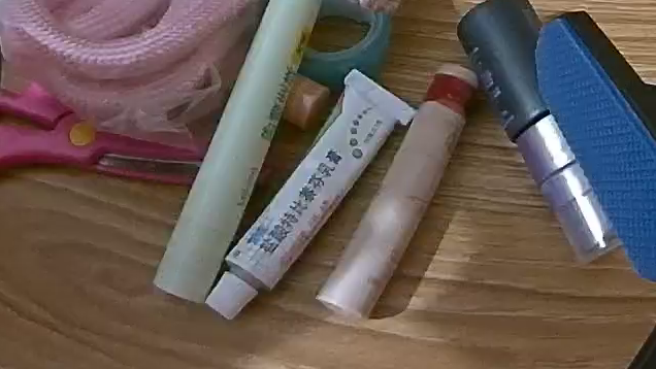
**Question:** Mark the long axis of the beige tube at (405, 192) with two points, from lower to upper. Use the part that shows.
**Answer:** (342, 314) and (460, 65)

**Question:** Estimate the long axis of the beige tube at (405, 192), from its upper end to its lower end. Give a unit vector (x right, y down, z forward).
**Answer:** x=-0.43, y=0.85, z=-0.31

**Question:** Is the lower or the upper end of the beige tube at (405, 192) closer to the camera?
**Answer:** Lower.

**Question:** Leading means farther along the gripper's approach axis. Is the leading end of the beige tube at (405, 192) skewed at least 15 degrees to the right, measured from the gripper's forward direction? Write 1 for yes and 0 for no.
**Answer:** 1

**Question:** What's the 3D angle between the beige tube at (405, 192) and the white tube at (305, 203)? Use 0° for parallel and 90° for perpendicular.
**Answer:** 7 degrees.

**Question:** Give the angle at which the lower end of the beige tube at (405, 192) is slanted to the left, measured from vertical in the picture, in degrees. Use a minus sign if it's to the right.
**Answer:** 25

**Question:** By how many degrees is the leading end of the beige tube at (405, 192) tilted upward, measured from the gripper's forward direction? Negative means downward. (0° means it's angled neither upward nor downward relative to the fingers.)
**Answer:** 27

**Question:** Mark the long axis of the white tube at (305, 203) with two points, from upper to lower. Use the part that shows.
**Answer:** (387, 88) and (216, 311)

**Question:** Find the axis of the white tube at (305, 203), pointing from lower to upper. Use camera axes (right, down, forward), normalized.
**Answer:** x=0.53, y=-0.78, z=0.33

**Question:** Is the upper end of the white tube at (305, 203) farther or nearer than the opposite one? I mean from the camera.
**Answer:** Farther.

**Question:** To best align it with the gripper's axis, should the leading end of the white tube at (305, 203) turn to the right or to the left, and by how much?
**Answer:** Turn it 38 degrees left.

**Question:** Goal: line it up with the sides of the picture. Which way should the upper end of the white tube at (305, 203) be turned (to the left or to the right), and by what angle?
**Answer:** Turn it 37 degrees left.

